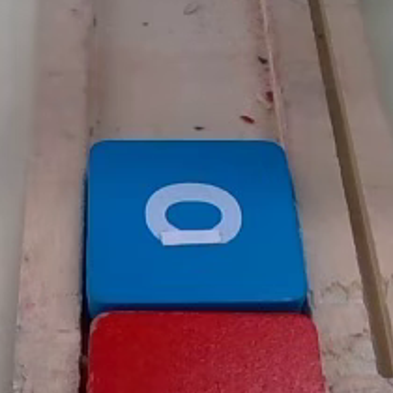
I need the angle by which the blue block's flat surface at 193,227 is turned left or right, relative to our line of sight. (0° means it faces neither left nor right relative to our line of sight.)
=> 7° right.
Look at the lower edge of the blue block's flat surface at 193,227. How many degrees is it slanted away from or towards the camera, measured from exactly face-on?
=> 41° towards.
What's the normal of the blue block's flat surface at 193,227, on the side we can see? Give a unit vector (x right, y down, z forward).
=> x=0.09, y=-0.68, z=-0.73
